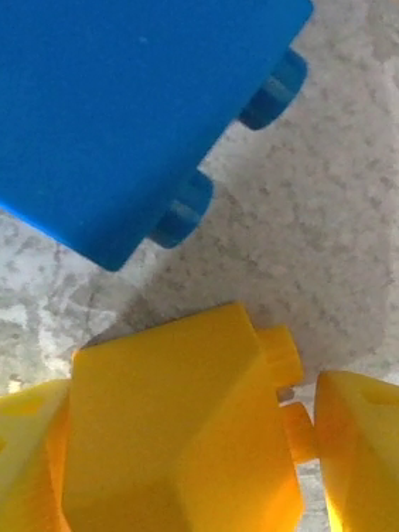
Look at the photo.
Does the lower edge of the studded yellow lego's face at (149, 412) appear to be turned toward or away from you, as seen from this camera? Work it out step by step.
Normal (right, down, forward): (-0.21, -0.83, -0.52)
Result: Toward me.
